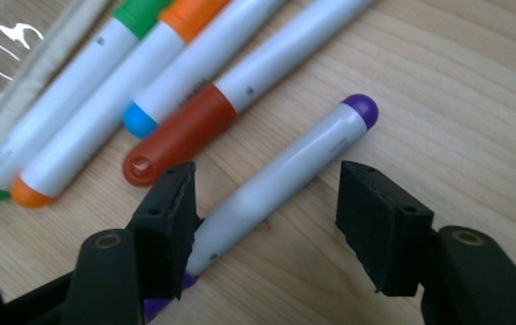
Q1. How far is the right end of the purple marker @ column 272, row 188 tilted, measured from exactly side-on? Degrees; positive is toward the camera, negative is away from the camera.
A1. -3

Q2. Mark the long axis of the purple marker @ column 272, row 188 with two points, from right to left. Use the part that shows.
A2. column 373, row 100 and column 172, row 273

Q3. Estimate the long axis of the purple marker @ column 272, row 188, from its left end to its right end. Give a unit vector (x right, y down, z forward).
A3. x=0.76, y=-0.65, z=0.06

